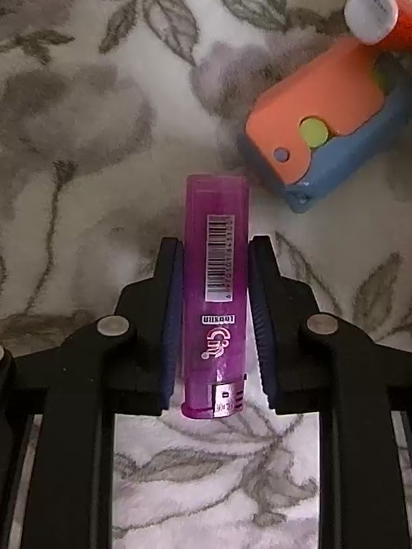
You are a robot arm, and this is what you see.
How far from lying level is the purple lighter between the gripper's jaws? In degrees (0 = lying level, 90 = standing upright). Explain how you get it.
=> Ends: upper 214,175; lower 213,418
Axis, lower to upper (right, down, forward): (0.00, -0.99, -0.16)
Up: (0.03, 0.03, -1.00)
Result: 7°
